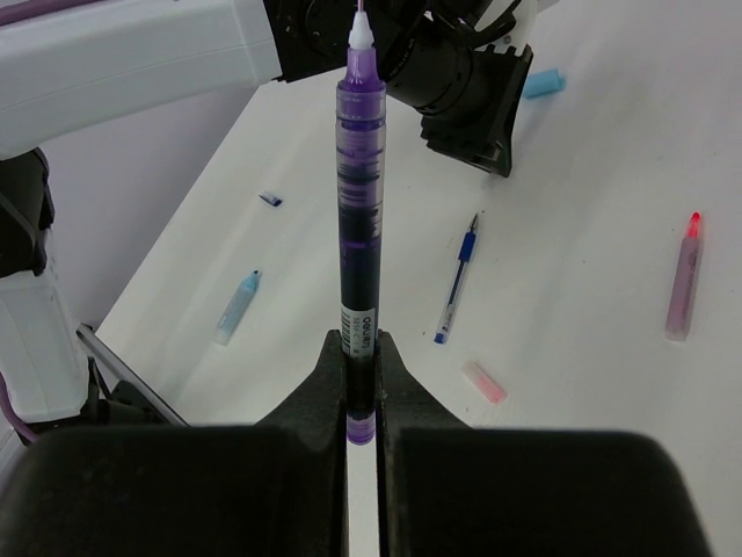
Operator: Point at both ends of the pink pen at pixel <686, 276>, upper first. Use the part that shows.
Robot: <697, 211> and <675, 340>
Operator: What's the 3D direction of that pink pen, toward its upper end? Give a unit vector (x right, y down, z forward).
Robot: (0.36, -0.89, 0.29)
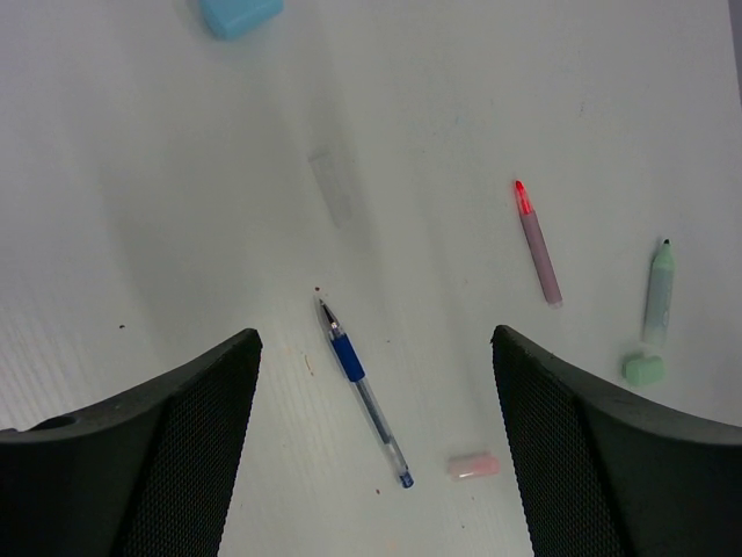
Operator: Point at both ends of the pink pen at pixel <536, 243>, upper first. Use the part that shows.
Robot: <516, 180> and <557, 307>
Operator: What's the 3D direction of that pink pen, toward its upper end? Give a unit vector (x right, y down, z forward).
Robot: (-0.37, -0.91, -0.19)
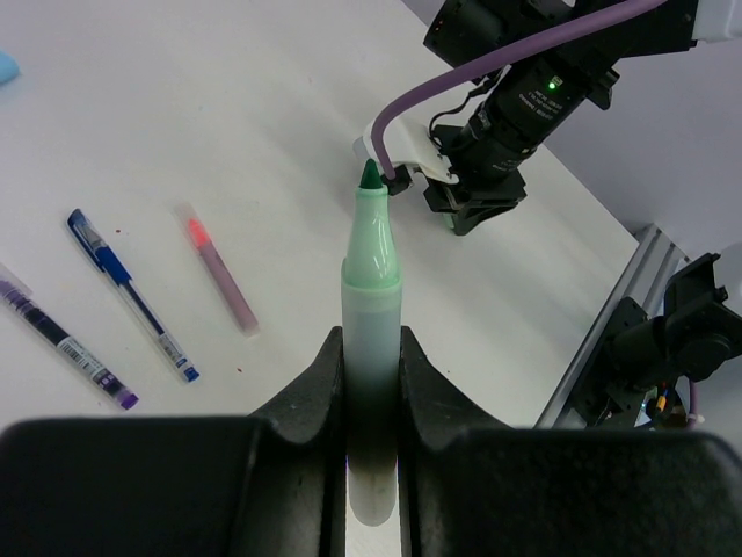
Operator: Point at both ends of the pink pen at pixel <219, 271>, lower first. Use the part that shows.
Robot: <254, 334> and <181, 205>
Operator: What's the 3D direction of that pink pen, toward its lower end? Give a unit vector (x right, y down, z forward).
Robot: (0.54, 0.82, -0.22)
